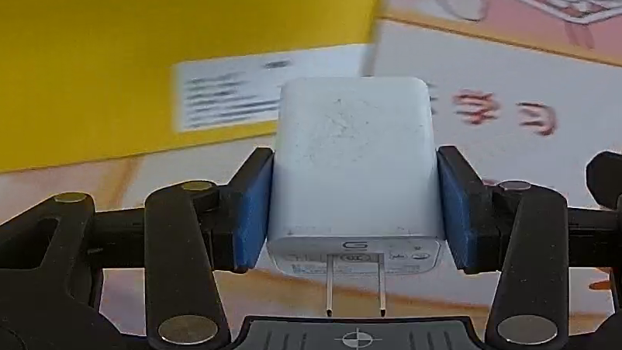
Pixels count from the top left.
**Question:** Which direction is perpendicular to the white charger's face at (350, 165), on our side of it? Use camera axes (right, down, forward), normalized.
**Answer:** x=-0.07, y=-0.54, z=-0.84

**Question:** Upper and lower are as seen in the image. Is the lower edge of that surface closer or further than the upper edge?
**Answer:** Closer

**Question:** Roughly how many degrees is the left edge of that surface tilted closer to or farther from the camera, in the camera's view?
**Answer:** 1° farther from the camera

